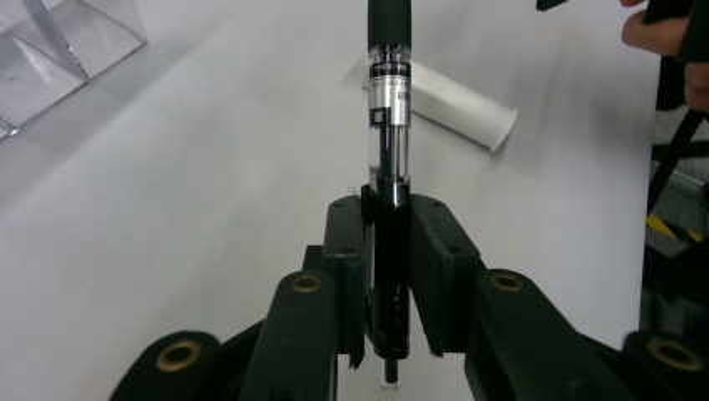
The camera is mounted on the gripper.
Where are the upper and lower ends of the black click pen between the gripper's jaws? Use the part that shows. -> [390, 0] and [387, 388]
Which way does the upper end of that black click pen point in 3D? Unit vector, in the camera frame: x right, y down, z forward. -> x=-0.01, y=-0.99, z=-0.17
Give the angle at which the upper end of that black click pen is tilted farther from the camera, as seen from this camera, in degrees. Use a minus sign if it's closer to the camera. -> -12
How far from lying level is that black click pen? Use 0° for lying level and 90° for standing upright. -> 37°.
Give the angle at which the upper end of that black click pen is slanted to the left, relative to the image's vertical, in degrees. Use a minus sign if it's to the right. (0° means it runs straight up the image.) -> 0
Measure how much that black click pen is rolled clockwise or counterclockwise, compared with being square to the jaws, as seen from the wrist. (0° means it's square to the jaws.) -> Counterclockwise by 1°.
